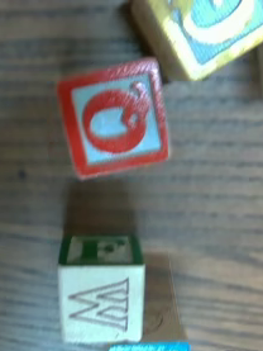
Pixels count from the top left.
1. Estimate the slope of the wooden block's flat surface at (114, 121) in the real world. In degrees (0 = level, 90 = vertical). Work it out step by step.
Normal (right, down, forward): (0.10, 0.20, -0.98)
Up: (0.09, 0.22, -0.97)
Result: 1°
